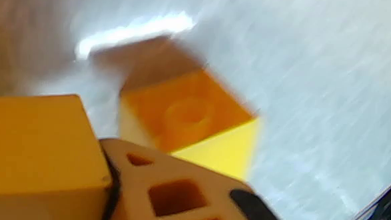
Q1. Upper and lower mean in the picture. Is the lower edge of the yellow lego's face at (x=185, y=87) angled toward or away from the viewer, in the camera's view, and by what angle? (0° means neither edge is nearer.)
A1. 55° toward the viewer

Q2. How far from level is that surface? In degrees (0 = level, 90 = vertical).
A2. 89°

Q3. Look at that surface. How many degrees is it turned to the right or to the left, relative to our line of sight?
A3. 0°

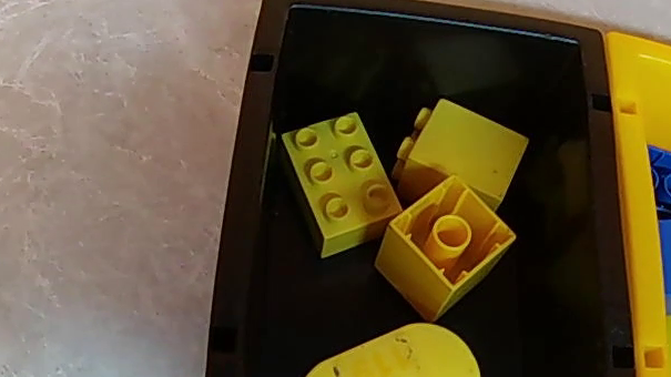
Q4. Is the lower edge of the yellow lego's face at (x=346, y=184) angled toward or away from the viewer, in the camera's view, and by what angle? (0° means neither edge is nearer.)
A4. 27° toward the viewer

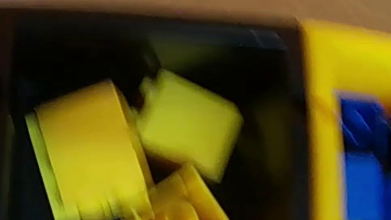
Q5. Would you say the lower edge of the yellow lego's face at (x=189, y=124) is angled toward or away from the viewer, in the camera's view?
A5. Toward the viewer

